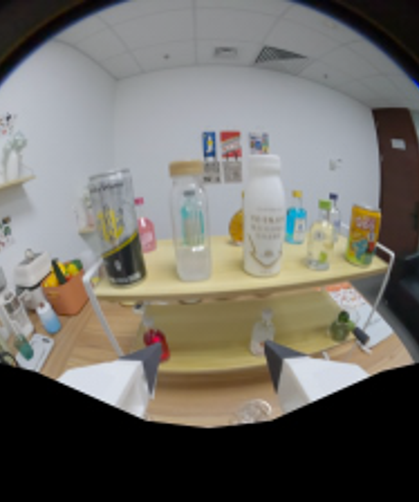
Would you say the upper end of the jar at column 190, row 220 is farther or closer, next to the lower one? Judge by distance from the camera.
closer
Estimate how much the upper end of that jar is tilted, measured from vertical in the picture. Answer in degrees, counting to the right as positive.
-4
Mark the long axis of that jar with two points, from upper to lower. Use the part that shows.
column 185, row 160 and column 195, row 280
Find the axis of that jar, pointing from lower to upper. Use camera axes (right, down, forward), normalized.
[-0.05, -0.94, -0.34]
